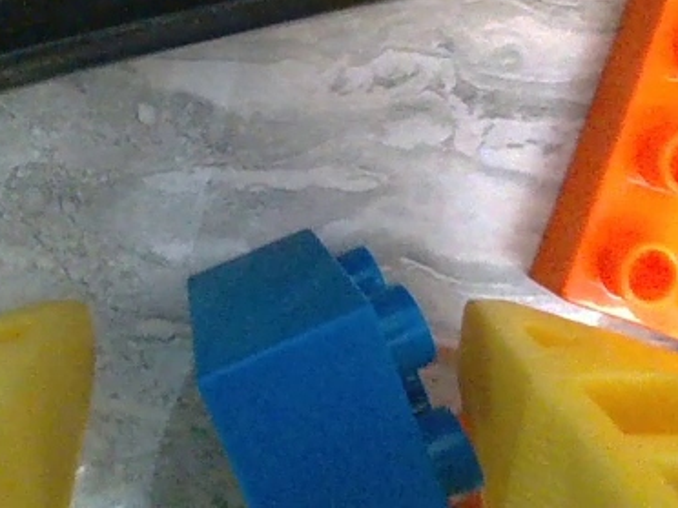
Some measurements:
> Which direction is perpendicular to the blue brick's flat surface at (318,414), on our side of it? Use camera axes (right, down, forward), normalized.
x=0.16, y=0.27, z=-0.95
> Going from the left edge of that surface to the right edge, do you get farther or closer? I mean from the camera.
Farther
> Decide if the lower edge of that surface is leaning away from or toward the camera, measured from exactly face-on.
Away from the camera
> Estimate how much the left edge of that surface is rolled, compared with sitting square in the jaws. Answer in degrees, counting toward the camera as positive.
4
